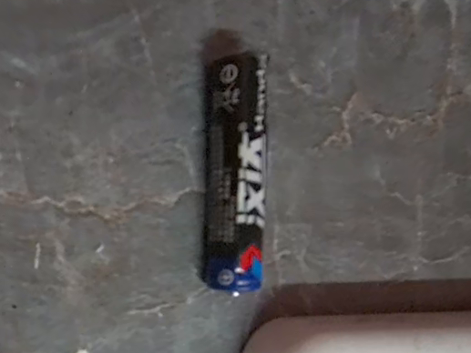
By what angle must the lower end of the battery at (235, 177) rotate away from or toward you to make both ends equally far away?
Turn it 2° away from me
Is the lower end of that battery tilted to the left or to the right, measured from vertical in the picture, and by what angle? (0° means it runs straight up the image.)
0°
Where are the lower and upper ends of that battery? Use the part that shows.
(235, 293) and (235, 54)
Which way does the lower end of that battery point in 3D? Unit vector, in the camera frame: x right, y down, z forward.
(0.05, 1.00, -0.04)
